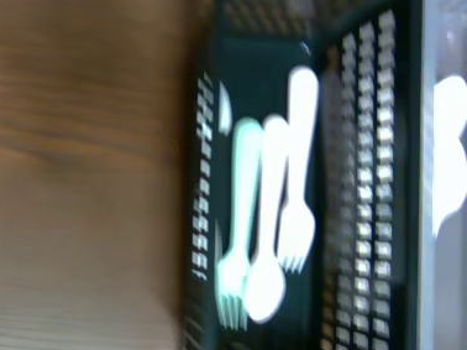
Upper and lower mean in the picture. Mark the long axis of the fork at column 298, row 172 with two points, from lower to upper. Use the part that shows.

column 293, row 272 and column 304, row 66

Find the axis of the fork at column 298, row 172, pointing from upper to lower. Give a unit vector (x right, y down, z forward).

x=-0.03, y=0.99, z=-0.13

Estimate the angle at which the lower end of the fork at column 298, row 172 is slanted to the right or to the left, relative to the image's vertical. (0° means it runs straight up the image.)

left by 3°

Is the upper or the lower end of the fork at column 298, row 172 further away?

upper

